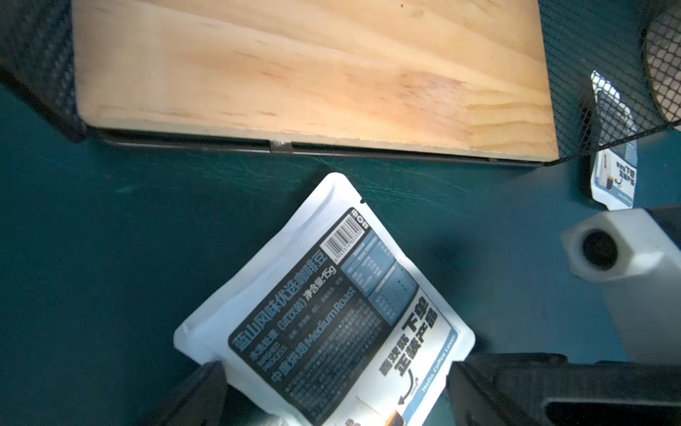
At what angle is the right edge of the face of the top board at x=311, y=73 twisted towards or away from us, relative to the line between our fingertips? Away from us by 23 degrees
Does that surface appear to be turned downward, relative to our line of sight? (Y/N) N
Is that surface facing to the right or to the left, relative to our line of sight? To the right
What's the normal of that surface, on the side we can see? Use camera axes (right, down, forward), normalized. [0.40, -0.13, -0.91]
